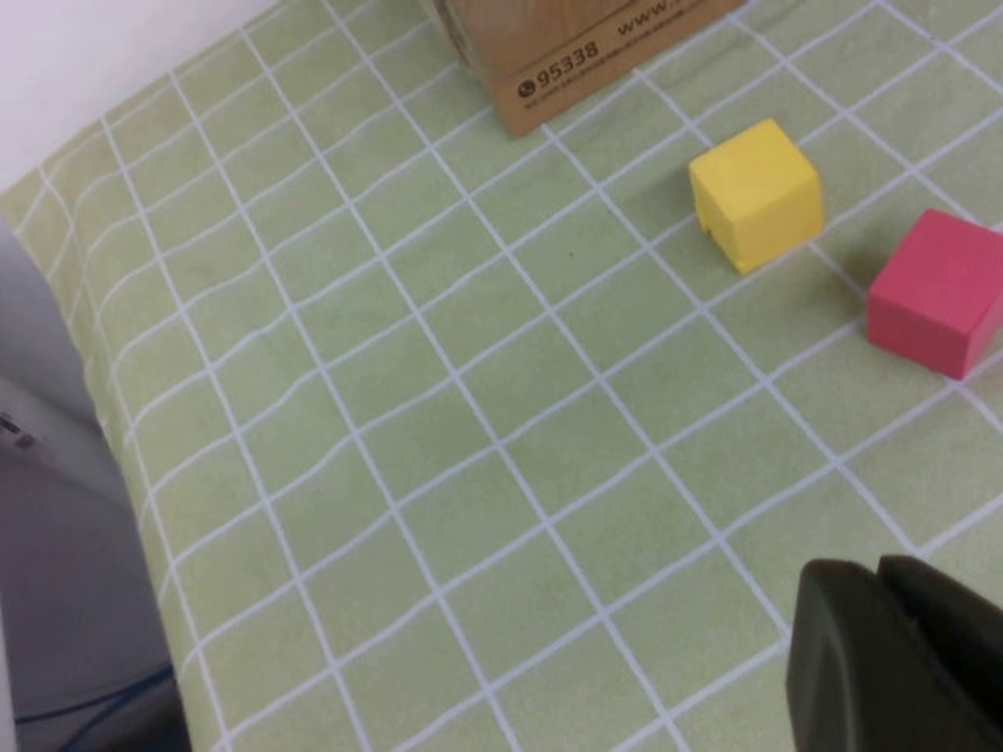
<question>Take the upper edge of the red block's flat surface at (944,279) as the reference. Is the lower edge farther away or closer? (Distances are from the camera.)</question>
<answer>Closer.</answer>
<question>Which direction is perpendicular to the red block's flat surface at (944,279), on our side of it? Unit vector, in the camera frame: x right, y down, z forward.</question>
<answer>x=-0.32, y=-0.42, z=-0.85</answer>
